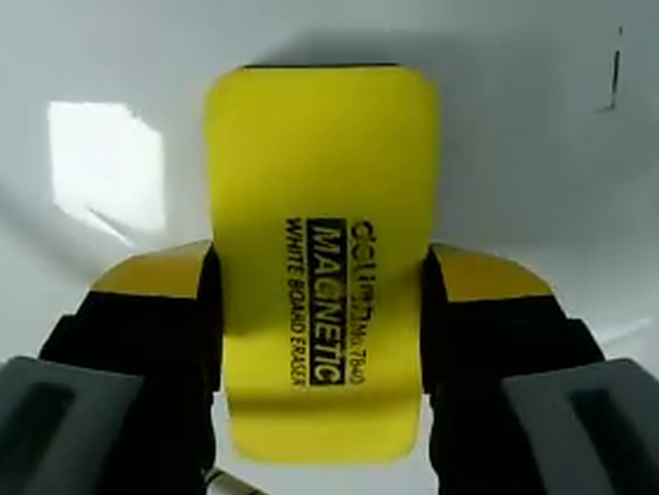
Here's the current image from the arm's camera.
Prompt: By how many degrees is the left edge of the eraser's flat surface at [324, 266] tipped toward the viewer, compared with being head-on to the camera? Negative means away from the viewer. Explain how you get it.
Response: Normal (right, down, forward): [0.02, 0.36, -0.93]
Result: 1

